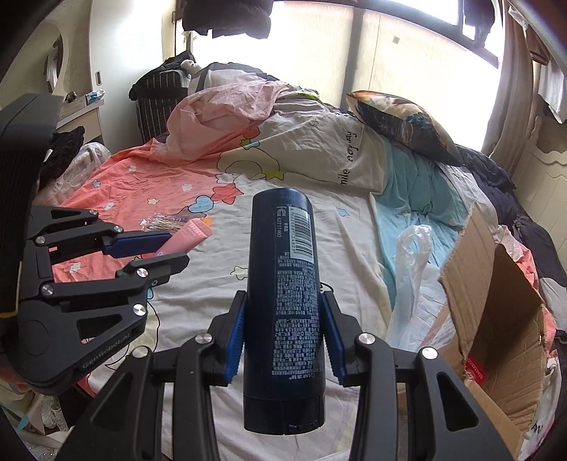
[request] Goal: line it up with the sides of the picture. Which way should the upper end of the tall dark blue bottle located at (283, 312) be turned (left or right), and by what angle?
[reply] 0 deg
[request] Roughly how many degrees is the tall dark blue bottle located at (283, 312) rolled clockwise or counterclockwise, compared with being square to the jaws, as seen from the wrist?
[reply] 0 deg
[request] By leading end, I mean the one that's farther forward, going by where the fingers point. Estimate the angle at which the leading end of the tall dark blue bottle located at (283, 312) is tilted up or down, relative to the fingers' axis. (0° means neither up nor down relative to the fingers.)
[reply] up by 47 deg
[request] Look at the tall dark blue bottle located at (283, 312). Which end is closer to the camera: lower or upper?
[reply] the lower end
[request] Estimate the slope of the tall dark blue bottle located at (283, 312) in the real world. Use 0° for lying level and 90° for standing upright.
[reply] 15 deg
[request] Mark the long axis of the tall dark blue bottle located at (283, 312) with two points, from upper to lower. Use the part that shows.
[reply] (284, 188) and (283, 434)
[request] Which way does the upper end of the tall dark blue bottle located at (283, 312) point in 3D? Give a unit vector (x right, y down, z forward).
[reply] x=0.01, y=-0.86, z=0.52
